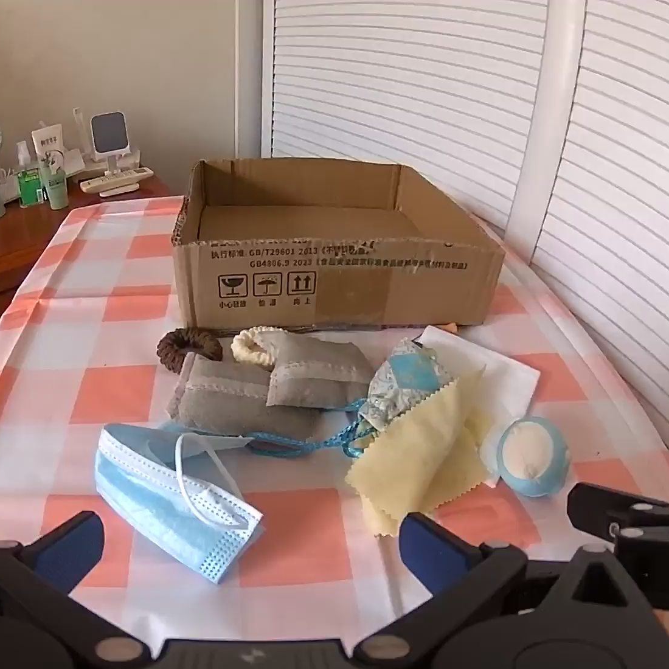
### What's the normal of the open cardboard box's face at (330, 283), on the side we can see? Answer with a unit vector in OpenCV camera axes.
(0.20, 0.61, -0.77)

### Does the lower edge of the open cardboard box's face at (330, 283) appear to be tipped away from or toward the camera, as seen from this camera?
Away.

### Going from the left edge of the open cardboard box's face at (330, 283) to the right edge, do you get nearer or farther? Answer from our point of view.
Farther.

